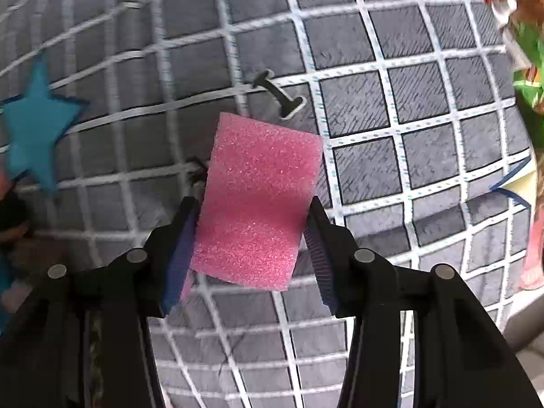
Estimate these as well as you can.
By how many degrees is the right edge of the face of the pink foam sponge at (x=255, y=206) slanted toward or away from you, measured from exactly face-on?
3° toward me
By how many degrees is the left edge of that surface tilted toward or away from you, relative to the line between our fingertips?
4° away from me
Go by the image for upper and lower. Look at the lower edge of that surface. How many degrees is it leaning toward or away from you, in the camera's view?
10° away from me
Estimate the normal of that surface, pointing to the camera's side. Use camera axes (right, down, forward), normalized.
(0.00, 0.17, -0.99)
